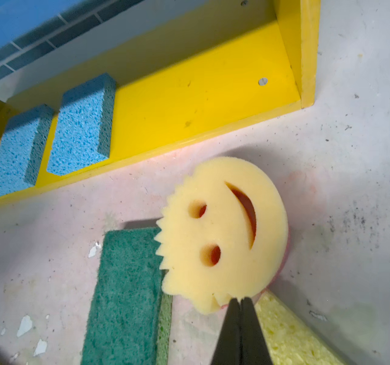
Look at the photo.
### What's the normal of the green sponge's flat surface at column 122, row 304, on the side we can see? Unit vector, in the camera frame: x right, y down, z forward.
(-0.46, -0.34, -0.82)

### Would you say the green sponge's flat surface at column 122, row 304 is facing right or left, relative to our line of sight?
left

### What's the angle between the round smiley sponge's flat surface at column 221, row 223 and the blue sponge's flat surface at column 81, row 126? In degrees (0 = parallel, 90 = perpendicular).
1 degree

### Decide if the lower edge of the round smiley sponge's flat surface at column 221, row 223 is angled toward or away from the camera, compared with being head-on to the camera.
toward

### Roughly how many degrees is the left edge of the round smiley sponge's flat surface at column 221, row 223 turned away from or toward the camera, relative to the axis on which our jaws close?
away by 18 degrees

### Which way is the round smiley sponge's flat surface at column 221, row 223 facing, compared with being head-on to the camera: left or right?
left

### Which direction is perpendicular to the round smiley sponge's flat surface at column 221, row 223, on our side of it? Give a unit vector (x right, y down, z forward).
(-0.47, -0.36, -0.81)

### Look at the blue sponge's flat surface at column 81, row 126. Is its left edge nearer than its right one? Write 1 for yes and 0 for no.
0

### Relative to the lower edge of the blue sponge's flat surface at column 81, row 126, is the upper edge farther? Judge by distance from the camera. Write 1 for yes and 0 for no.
1

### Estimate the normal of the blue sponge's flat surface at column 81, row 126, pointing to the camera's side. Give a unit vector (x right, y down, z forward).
(-0.46, -0.35, -0.82)

